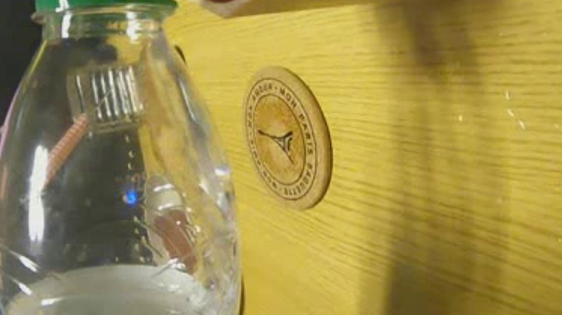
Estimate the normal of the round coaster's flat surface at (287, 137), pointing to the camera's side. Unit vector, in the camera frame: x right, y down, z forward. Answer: (-0.86, 0.20, -0.48)
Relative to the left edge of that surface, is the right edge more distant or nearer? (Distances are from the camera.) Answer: nearer
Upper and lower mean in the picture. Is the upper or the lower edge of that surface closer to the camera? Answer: upper
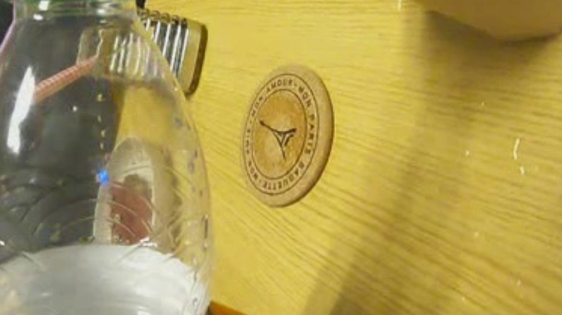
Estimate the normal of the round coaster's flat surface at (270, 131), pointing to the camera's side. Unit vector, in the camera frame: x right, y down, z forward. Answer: (-0.81, -0.16, -0.56)
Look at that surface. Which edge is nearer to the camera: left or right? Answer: right
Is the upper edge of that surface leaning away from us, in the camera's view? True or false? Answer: true
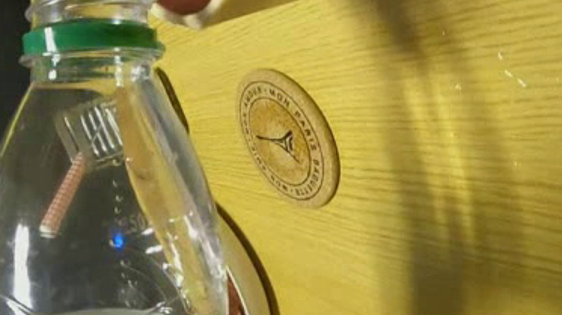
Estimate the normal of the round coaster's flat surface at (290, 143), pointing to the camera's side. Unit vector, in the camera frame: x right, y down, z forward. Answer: (-0.82, 0.34, -0.46)
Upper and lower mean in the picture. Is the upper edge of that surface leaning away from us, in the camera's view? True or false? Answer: false
